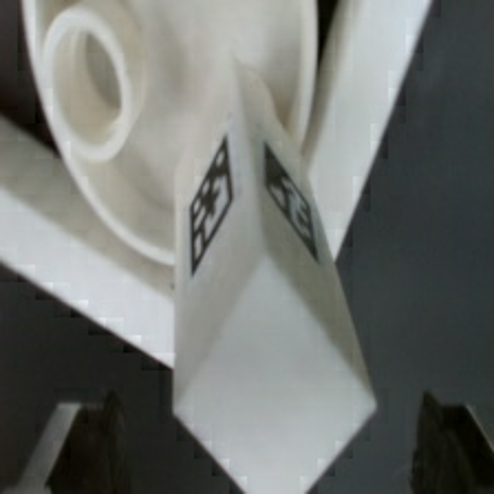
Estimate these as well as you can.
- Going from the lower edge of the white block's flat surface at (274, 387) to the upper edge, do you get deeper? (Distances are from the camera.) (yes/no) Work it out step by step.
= Normal (right, down, forward): x=-0.06, y=0.46, z=-0.89
Result: No
